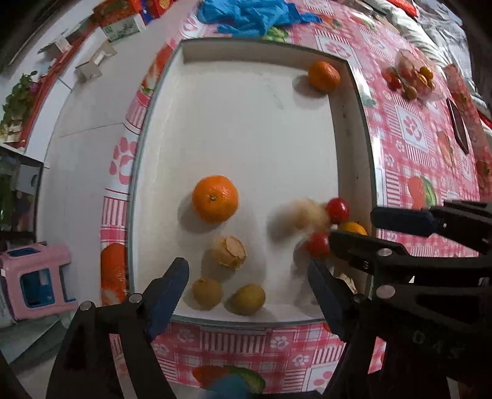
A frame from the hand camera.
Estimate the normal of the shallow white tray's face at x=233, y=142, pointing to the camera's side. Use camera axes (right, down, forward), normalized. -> [0.04, -0.13, -0.99]
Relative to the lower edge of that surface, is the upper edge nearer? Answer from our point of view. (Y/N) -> N
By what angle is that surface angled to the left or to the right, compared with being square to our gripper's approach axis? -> 2 deg right
